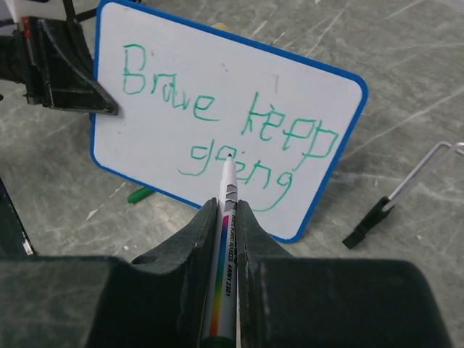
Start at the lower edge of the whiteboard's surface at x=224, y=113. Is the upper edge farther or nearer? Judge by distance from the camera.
Nearer
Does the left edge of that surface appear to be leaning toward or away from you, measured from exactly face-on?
Away
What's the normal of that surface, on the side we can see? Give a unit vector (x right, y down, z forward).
[-0.28, 0.41, -0.87]
